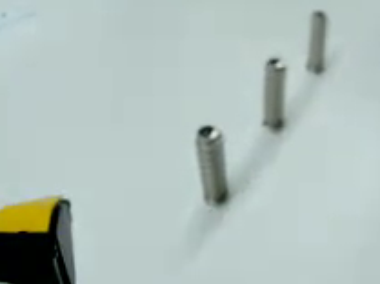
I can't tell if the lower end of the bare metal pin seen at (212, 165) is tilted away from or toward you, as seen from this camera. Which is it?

Away.

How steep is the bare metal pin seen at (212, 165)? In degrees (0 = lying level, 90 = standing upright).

88°.

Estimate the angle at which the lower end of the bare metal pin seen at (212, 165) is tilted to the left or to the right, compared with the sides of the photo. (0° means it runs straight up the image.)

6° right.

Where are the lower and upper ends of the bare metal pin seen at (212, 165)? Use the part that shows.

(216, 204) and (208, 126)

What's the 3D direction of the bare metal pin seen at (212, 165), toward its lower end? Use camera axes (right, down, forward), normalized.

[0.09, 0.71, 0.69]

